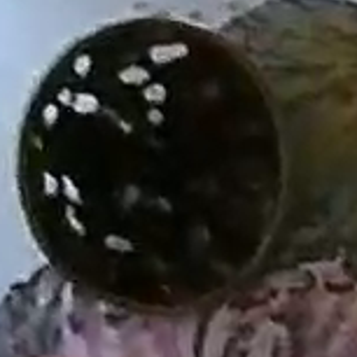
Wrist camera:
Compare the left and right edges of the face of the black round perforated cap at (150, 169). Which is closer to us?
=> left
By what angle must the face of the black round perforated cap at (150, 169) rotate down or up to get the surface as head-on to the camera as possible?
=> turn it up by 9 degrees
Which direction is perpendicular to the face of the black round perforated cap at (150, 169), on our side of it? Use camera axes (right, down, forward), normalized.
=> [0.28, 0.16, -0.95]
